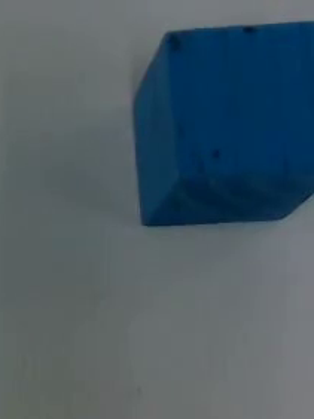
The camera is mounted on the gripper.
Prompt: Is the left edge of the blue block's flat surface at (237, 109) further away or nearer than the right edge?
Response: Nearer

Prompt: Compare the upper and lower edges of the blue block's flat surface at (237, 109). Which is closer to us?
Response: Lower

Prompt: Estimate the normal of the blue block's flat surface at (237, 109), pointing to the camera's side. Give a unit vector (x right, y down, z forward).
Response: [0.19, -0.34, -0.92]

